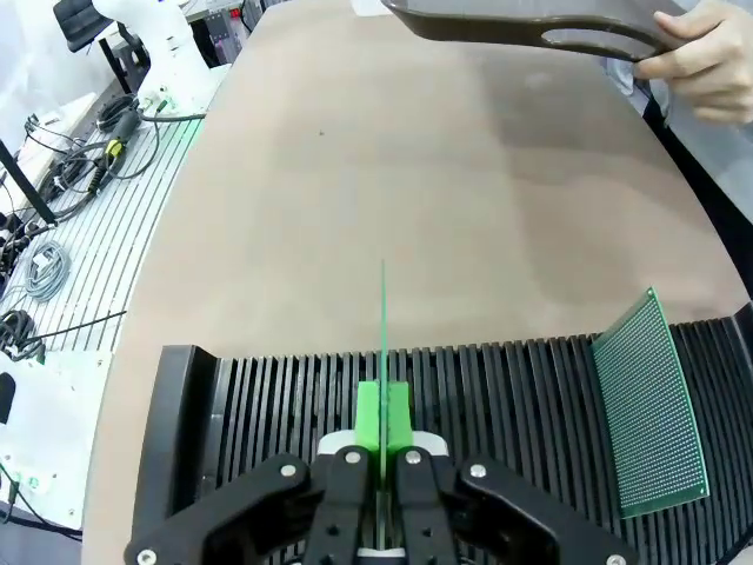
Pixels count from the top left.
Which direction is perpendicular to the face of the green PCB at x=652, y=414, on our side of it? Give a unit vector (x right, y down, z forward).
[-1.00, -0.06, -0.08]
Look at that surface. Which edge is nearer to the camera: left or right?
the right edge
